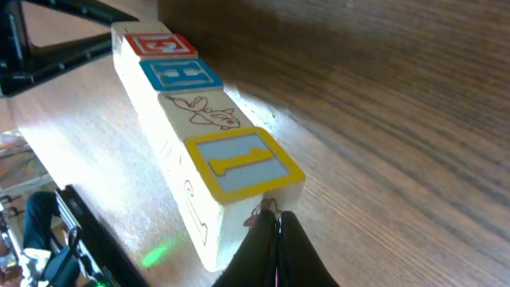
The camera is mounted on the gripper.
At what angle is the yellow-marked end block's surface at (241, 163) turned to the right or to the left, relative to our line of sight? right by 10 degrees
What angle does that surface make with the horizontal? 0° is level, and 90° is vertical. 88 degrees
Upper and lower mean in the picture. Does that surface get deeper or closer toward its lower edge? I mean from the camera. closer
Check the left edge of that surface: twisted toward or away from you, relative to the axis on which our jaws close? toward
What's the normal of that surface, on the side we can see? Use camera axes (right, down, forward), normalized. [0.14, -0.77, -0.62]
